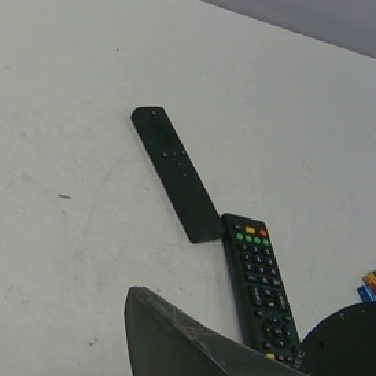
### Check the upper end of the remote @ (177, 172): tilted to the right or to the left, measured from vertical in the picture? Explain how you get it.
Ends: upper (142, 105); lower (212, 240)
Result: Left

